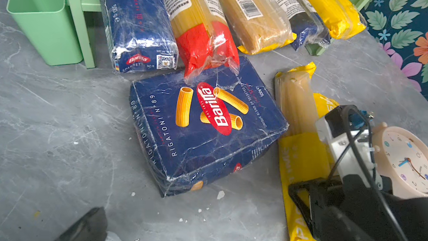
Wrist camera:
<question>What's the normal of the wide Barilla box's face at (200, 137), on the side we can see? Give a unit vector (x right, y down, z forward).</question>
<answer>[0.26, -0.48, -0.84]</answer>
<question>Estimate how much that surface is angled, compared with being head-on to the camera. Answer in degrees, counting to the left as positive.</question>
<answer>-13</answer>
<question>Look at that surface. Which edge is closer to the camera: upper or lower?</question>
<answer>lower</answer>
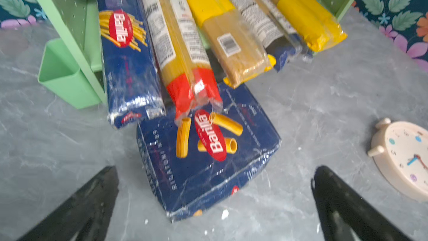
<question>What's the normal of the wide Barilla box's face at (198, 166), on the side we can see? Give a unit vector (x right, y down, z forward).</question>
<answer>[0.07, -0.43, -0.90]</answer>
